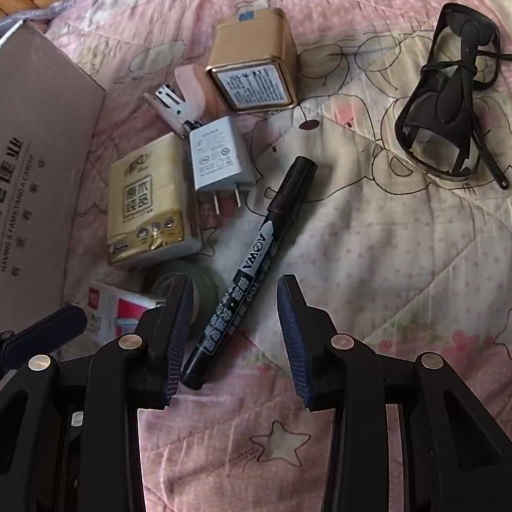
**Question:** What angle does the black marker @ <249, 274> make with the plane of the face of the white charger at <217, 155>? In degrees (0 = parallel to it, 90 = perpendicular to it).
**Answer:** 1 deg

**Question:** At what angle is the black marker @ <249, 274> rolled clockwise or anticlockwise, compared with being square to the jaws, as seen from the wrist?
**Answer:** 31 deg clockwise

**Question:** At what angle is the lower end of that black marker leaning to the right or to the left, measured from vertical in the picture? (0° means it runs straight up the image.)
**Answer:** 28 deg left

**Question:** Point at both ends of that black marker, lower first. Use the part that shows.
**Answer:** <185, 385> and <308, 158>

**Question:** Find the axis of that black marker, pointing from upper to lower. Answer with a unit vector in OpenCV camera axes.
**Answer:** x=-0.47, y=0.88, z=-0.05

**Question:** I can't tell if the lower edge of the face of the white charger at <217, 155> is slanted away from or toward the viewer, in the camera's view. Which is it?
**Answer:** Toward

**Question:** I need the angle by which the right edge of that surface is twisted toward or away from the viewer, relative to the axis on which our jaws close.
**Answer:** 24 deg toward

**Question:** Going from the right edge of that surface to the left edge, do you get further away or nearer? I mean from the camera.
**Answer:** Further away

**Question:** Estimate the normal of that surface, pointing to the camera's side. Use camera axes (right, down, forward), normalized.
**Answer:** x=-0.33, y=-0.20, z=-0.92

